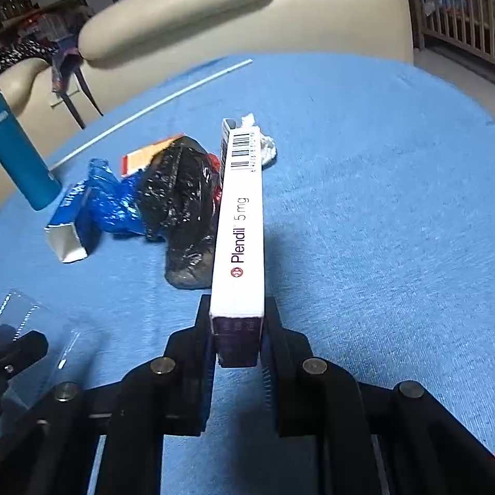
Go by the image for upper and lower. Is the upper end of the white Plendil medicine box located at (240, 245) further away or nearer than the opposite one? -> Further away
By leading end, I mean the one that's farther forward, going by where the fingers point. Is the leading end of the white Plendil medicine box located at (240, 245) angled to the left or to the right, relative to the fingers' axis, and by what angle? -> Right by 3 degrees
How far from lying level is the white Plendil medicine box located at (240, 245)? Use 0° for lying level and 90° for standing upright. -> 2 degrees
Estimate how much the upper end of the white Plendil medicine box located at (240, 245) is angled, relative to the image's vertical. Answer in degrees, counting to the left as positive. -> -2
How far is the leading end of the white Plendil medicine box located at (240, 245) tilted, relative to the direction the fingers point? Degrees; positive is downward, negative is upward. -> -31
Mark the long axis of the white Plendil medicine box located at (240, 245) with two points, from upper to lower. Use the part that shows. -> (245, 121) and (234, 368)
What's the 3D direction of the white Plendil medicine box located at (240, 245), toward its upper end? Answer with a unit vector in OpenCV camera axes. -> (0.02, -0.78, 0.63)
